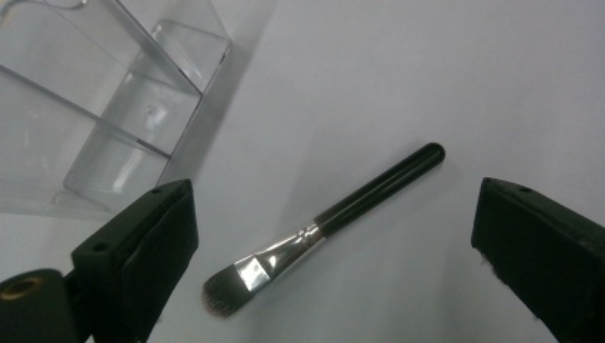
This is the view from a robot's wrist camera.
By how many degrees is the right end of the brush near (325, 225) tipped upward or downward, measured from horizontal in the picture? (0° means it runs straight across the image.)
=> up by 34°
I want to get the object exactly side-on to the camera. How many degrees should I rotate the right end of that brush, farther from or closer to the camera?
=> turn it farther from the camera by 6°
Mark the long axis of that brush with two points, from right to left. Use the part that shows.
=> (442, 147) and (204, 305)
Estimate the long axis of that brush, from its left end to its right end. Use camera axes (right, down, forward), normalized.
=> [0.83, -0.56, -0.05]
